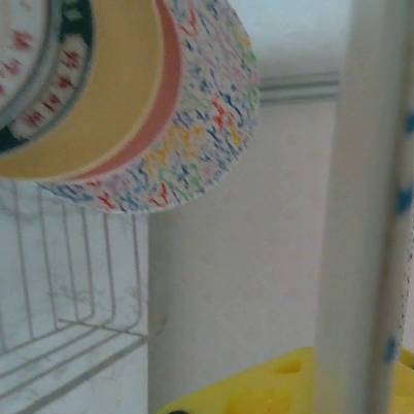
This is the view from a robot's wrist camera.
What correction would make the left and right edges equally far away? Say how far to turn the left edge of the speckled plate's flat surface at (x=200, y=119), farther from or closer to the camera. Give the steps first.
Normal (right, down, forward): x=0.04, y=0.00, z=-1.00
Result: Turn it farther from the camera by 2 degrees.
